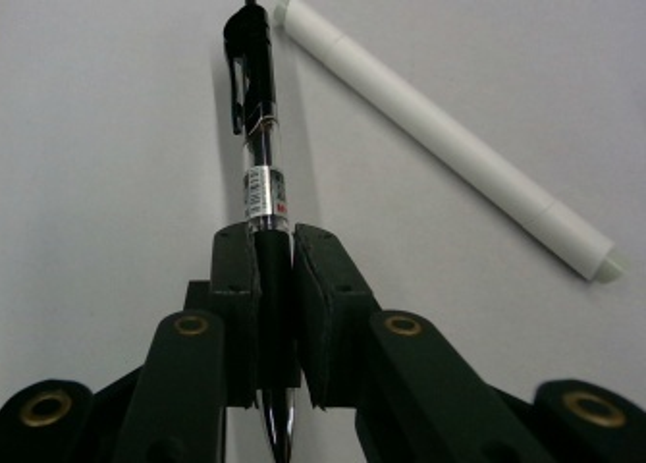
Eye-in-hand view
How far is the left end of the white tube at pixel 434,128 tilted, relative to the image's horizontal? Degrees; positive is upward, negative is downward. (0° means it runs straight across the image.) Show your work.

Ends: left 278,4; right 618,275
Result: 39

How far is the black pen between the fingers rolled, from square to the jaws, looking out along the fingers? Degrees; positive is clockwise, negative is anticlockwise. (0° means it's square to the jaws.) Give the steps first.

Ends: upper 245,1; lower 287,461
Axis, lower to upper (right, down, forward): x=-0.13, y=-0.93, z=0.33
Fingers: x=-0.20, y=-0.31, z=0.93
Result: -5

